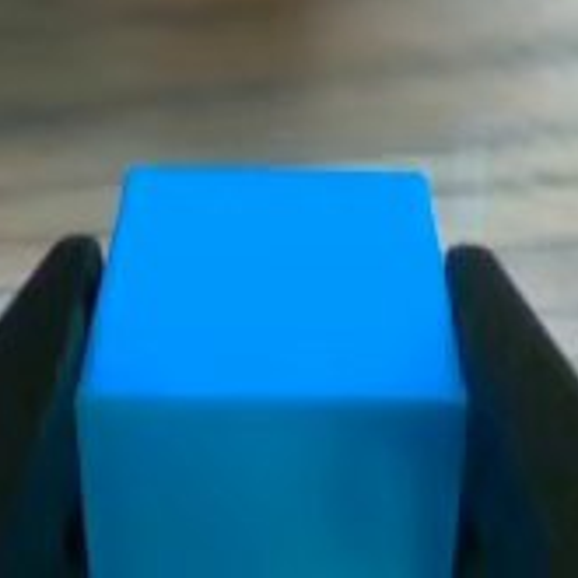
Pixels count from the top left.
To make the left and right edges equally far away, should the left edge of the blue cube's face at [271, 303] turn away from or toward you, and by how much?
turn it 3° away from me
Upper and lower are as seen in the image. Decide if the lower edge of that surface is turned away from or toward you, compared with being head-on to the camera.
toward me
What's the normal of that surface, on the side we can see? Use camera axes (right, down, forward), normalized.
x=0.05, y=-0.74, z=-0.67
